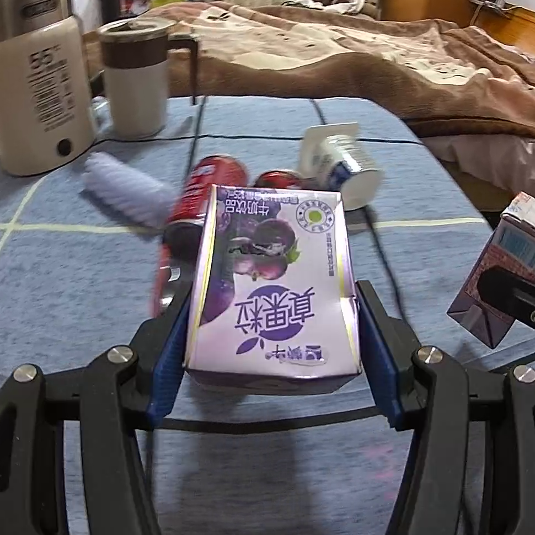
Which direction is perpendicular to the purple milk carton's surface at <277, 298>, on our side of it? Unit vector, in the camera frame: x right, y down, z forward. x=0.08, y=-0.51, z=-0.86
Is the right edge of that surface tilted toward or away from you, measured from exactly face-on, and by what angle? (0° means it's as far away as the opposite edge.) away from me by 7°
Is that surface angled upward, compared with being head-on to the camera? yes
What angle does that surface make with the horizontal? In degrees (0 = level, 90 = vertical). 10°
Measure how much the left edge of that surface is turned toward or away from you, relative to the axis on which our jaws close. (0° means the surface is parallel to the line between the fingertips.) toward me by 5°
